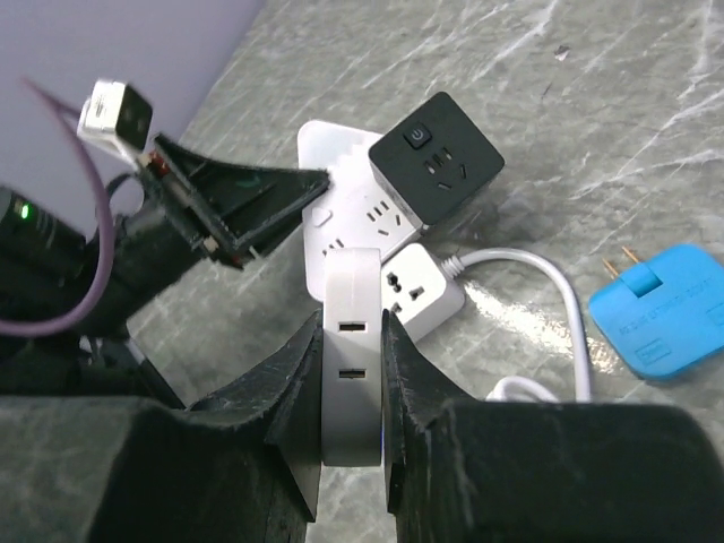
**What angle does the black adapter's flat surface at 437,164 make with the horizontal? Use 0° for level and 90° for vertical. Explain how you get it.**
Normal (right, down, forward): x=-0.25, y=-0.16, z=-0.96
Up: x=-0.55, y=-0.36, z=-0.76
Result: 24 degrees

